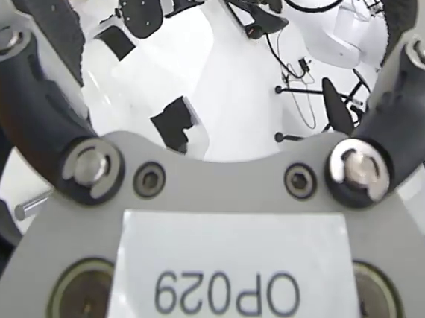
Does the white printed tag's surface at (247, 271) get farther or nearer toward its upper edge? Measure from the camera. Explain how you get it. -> Normal (right, down, forward): (-0.03, -0.48, -0.88)
Result: farther
